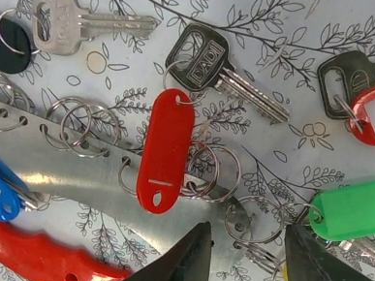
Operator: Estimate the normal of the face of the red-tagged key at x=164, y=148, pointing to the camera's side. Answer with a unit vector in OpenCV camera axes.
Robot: [0.61, 0.01, -0.79]
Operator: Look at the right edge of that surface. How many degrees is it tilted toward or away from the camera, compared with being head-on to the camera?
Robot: 35 deg away from the camera.
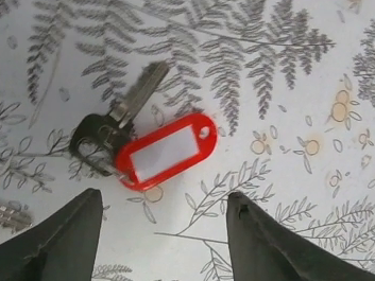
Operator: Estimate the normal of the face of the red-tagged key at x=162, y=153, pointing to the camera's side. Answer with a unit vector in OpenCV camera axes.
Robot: [0.47, 0.17, -0.87]
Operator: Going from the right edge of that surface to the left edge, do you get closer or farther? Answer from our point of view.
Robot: Closer.
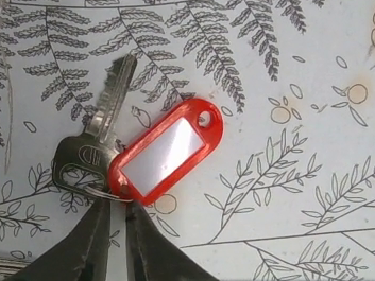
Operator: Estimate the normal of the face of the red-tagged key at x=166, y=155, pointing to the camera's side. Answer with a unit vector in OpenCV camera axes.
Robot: [0.33, 0.05, -0.94]
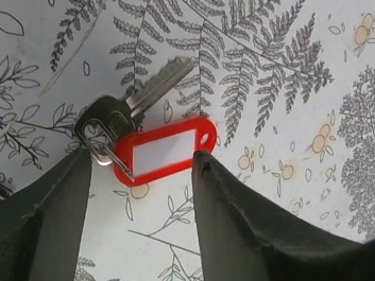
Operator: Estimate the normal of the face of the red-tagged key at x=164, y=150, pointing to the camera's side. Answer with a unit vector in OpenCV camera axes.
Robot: [0.59, 0.35, -0.72]
